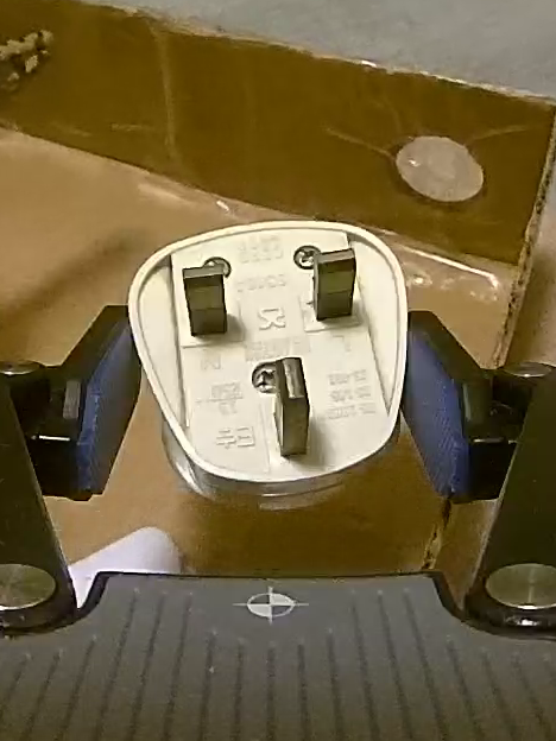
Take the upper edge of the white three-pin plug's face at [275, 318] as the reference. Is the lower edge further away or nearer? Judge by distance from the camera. Nearer
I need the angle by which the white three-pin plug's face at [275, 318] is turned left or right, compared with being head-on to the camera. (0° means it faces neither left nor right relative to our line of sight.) Left by 3 degrees
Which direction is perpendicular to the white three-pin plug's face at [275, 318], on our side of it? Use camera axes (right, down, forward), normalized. x=-0.04, y=-0.49, z=-0.87
